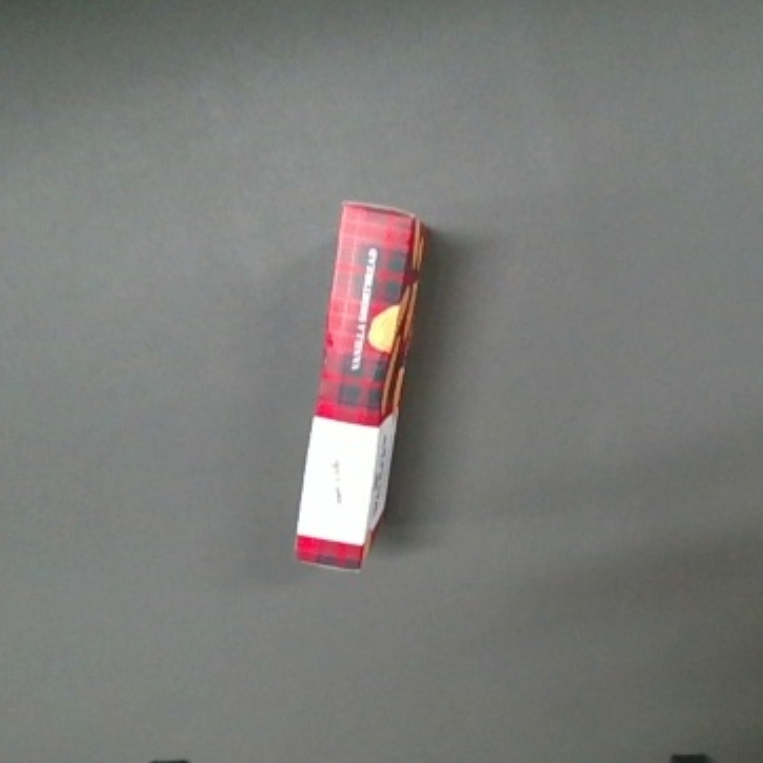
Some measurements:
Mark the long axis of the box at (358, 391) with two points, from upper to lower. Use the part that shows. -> (382, 207) and (336, 567)
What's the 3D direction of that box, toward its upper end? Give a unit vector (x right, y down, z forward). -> [0.14, -0.98, -0.11]
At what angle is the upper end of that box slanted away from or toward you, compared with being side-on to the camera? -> Toward by 8°
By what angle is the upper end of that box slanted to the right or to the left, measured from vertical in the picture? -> Right by 7°
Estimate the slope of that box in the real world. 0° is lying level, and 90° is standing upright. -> 0°
